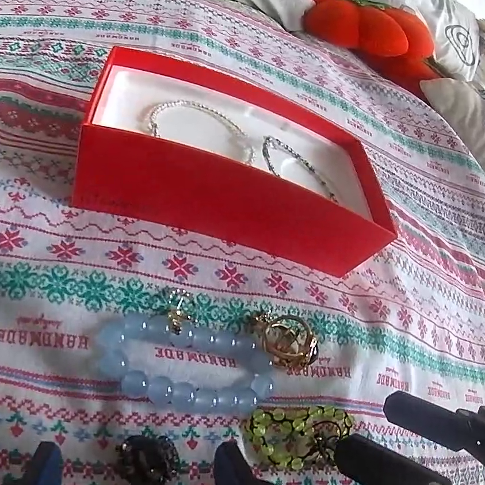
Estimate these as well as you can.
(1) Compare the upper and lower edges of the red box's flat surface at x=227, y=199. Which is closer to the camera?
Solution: The upper edge.
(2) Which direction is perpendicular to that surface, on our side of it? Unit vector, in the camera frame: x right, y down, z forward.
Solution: x=0.04, y=0.81, z=-0.59
